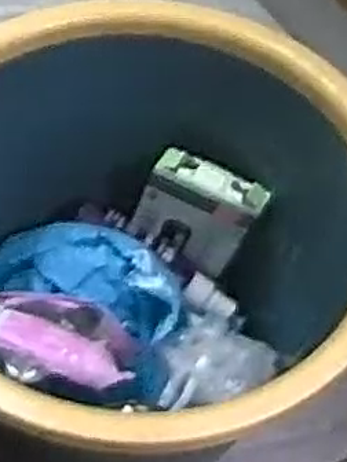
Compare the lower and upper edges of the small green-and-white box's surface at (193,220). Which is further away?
The lower edge
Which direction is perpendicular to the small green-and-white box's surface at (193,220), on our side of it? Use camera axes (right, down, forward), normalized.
[-0.38, 0.73, -0.57]
